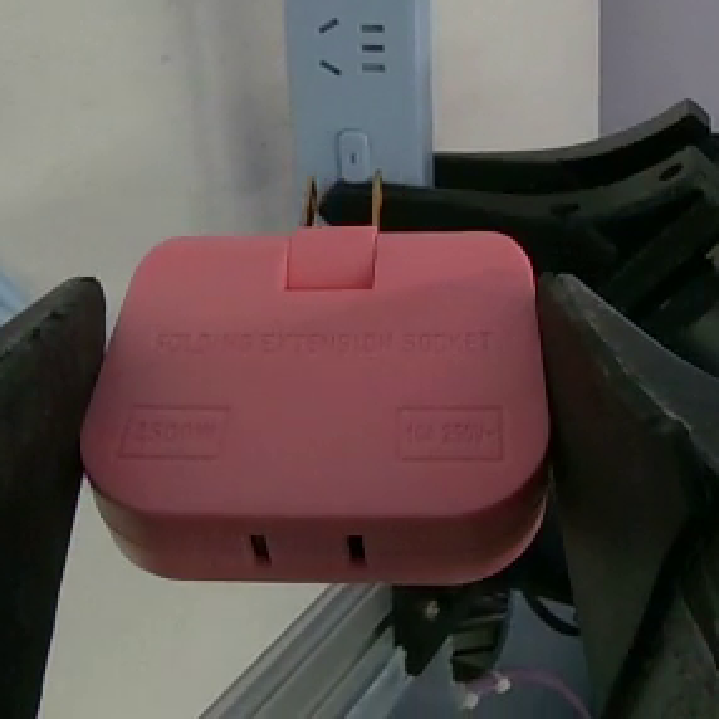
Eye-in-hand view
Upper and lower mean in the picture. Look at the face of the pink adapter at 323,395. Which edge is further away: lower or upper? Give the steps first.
Normal (right, down, forward): (-0.07, -0.58, -0.81)
Result: upper
